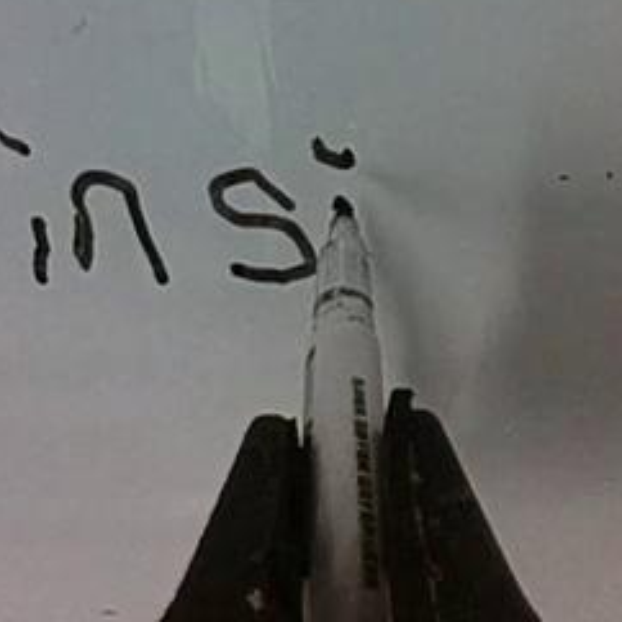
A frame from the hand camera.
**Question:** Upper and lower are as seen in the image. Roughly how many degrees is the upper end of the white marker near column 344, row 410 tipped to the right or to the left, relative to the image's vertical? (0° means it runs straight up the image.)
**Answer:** To the right by 1 degree

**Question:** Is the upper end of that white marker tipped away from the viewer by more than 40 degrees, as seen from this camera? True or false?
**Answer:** True

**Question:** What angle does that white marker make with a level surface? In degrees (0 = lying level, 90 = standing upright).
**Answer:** 30 degrees

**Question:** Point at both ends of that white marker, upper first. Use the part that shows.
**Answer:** column 346, row 199 and column 341, row 621

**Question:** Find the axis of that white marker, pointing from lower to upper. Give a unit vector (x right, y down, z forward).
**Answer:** x=0.04, y=-0.50, z=0.87

